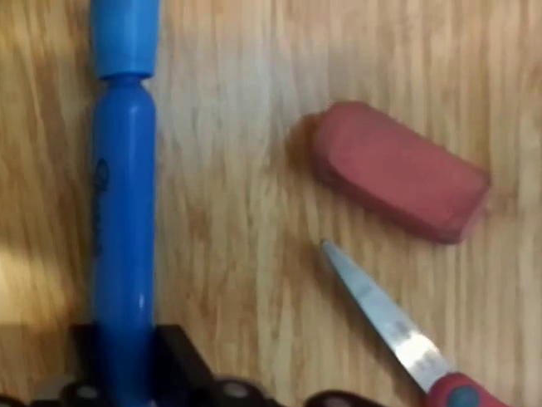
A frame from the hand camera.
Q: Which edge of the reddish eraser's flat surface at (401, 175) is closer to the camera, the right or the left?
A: left
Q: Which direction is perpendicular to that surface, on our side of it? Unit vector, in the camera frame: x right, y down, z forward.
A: (0.38, 0.00, -0.93)
